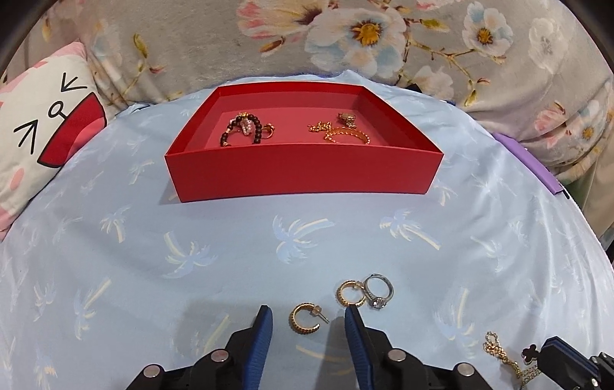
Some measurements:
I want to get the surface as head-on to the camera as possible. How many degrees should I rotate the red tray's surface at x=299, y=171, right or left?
turn it 7° left
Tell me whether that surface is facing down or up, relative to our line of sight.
down
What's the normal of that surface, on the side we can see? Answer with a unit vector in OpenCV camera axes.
[0.13, 0.62, -0.77]
